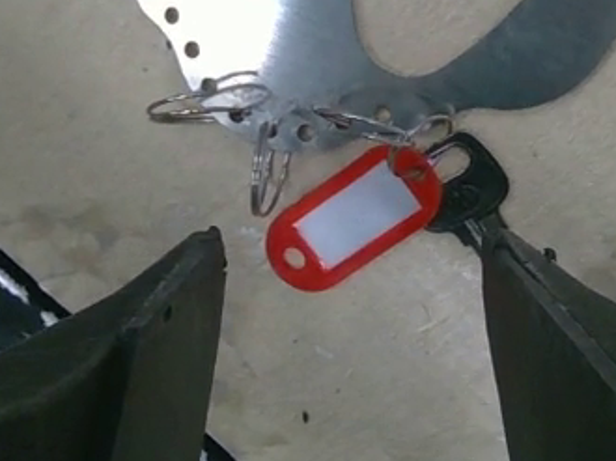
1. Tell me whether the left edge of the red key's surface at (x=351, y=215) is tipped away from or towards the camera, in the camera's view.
Away from the camera
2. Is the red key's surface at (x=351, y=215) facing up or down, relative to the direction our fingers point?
Up
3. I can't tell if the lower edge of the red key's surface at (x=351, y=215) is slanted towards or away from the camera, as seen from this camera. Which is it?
Away from the camera
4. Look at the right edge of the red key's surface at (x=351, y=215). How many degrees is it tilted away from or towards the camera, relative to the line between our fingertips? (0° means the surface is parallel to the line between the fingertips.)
Towards the camera by 14 degrees
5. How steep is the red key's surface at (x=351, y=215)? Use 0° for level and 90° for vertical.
1 degree
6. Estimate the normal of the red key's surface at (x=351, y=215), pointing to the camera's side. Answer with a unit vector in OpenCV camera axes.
x=-0.30, y=0.33, z=-0.89
